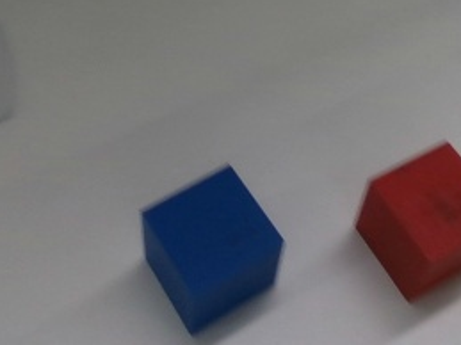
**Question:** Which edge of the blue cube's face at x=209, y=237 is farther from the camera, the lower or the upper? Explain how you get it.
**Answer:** Normal (right, down, forward): (0.00, -0.44, -0.90)
Result: Upper

